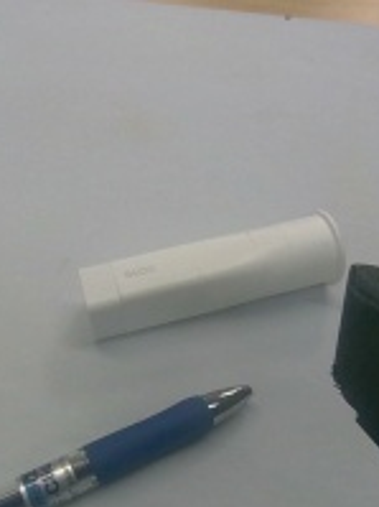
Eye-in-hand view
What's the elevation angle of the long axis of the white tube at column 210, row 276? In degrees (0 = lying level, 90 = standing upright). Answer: 3°
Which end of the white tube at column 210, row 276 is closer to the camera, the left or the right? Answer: the left end
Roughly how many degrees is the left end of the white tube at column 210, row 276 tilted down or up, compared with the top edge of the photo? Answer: down by 14°
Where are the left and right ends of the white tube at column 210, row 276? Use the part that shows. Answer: column 88, row 308 and column 341, row 242
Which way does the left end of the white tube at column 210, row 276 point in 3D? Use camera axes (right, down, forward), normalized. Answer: [-0.95, 0.24, -0.19]
